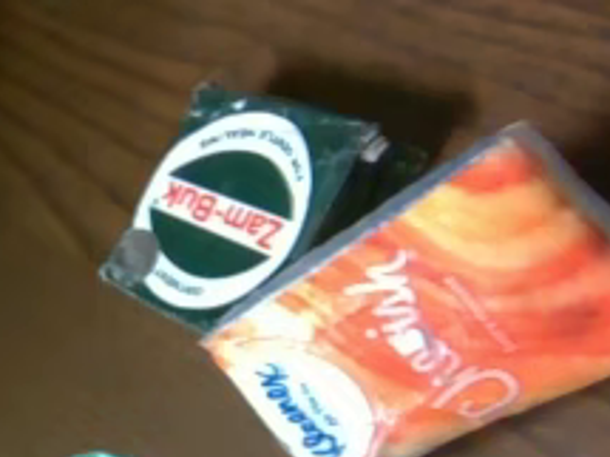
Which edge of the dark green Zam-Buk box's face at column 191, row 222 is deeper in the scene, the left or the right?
Left.

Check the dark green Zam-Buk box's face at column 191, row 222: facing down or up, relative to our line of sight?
Up.

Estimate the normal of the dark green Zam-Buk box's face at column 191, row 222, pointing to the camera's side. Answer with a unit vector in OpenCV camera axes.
[-0.54, -0.26, -0.80]

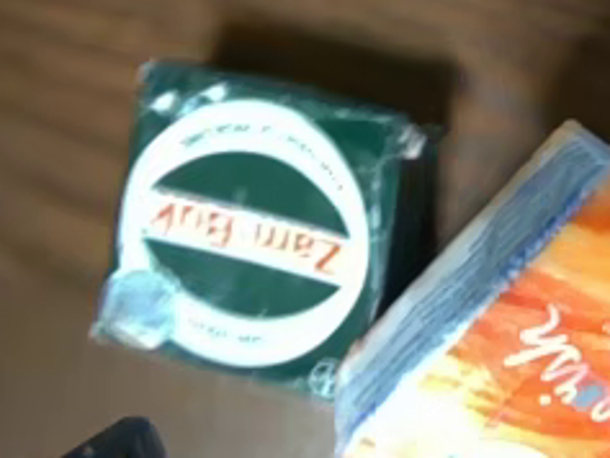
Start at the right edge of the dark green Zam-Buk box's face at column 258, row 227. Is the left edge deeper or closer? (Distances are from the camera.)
Deeper.

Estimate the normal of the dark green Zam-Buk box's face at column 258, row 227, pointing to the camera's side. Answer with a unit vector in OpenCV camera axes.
[-0.42, 0.12, -0.90]

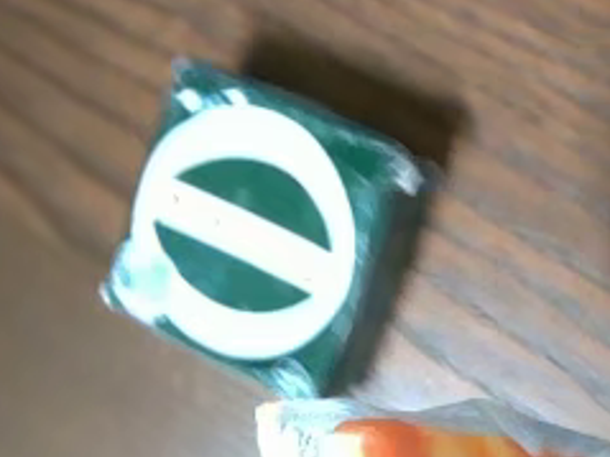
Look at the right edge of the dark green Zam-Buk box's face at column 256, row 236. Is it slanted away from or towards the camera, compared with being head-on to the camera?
Towards.

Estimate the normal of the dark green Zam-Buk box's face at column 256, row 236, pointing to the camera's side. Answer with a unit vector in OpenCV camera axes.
[-0.45, 0.02, -0.89]

